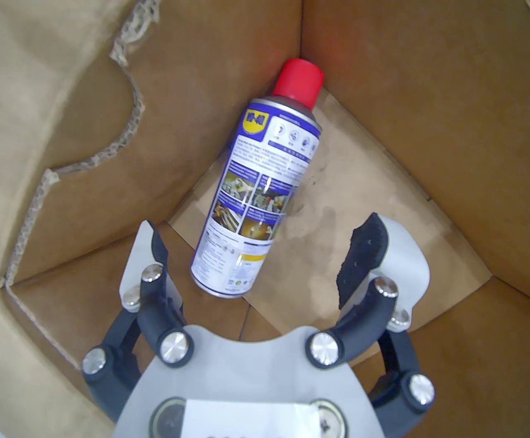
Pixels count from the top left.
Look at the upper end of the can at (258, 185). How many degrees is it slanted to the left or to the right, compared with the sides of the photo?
23° to the right
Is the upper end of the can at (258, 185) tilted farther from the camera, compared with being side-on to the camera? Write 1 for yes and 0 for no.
0
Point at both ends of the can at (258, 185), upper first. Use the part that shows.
(309, 62) and (212, 295)
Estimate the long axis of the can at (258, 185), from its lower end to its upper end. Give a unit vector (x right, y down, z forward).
x=0.40, y=-0.89, z=-0.24
